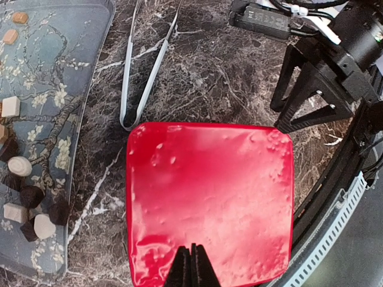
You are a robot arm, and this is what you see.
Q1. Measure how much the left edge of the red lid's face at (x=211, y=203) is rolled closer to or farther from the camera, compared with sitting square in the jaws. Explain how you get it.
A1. Normal (right, down, forward): x=0.17, y=-0.13, z=-0.98
Line between the fingertips: x=1.00, y=-0.02, z=0.01
Result: 10° closer

